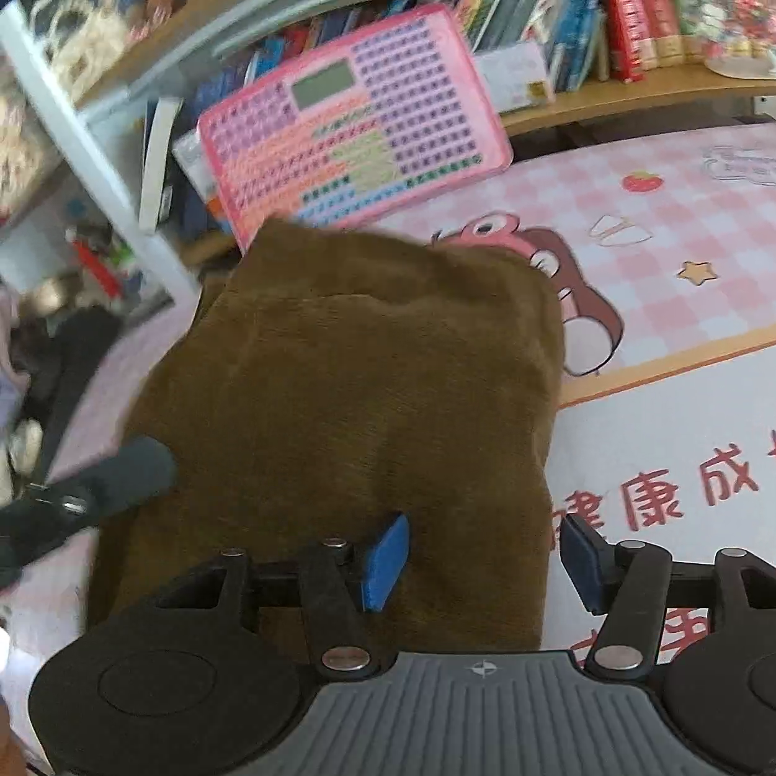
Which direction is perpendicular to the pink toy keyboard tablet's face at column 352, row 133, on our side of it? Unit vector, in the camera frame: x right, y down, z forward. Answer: (-0.16, 0.37, -0.91)
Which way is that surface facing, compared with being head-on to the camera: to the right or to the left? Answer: Left
